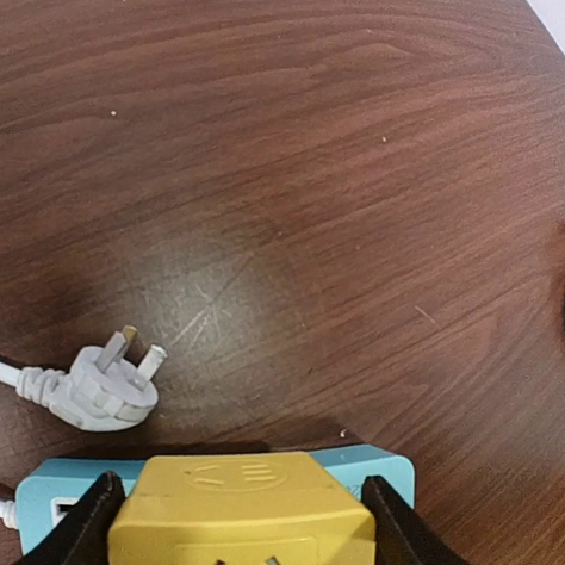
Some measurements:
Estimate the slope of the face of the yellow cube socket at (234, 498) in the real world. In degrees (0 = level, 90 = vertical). 87°
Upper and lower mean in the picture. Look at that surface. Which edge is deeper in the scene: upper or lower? the upper edge
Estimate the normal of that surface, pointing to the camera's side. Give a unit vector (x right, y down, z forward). x=-0.04, y=-0.99, z=0.12
